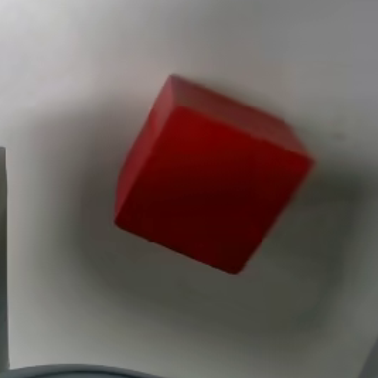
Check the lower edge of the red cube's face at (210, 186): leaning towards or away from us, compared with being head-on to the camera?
away from us
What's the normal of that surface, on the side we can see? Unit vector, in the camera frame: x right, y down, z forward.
x=0.05, y=0.33, z=-0.94
